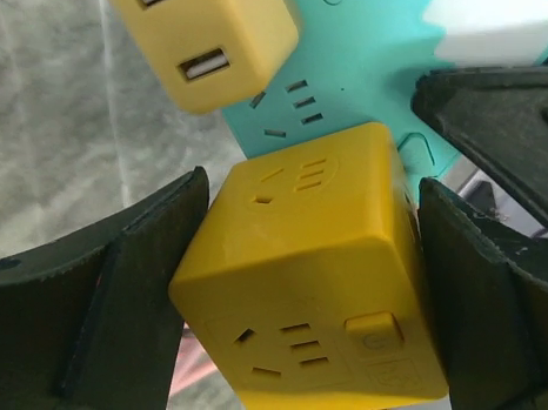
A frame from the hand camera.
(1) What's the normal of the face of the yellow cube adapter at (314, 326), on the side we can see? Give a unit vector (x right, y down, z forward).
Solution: x=-0.19, y=0.55, z=-0.81
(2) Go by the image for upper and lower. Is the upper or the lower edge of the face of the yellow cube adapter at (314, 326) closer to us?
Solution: upper
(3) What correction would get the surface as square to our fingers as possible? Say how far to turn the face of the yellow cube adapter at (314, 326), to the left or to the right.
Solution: turn it 4 degrees right
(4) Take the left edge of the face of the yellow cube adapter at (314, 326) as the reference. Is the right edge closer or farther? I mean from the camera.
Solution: closer
